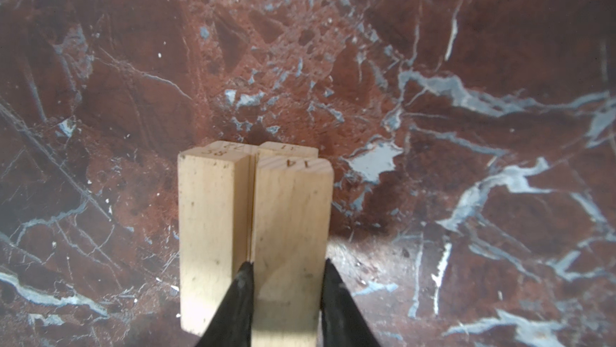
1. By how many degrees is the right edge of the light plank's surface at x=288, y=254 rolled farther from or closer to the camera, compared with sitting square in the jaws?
Closer to the camera by 7 degrees
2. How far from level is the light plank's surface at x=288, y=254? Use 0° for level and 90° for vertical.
8 degrees
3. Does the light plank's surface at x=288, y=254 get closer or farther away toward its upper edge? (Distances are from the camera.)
Closer
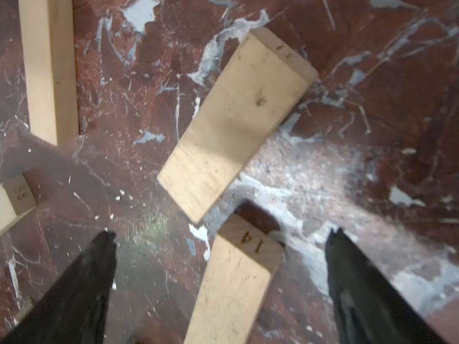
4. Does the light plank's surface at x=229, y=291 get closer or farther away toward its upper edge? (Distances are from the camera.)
Closer
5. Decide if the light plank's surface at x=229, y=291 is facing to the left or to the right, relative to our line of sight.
To the left
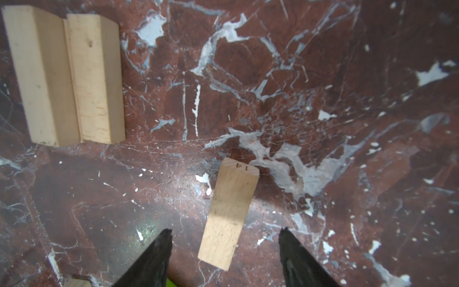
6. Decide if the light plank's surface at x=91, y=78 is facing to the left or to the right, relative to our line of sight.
To the left
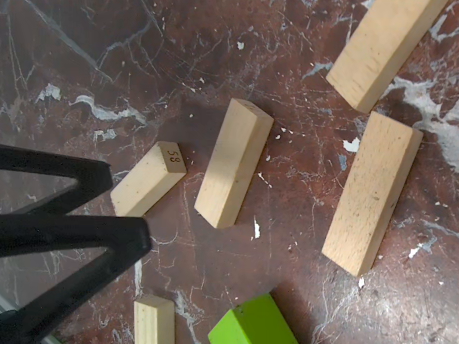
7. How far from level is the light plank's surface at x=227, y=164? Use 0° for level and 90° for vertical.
1 degree
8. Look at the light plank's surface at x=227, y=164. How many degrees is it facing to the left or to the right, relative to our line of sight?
To the left by 50 degrees
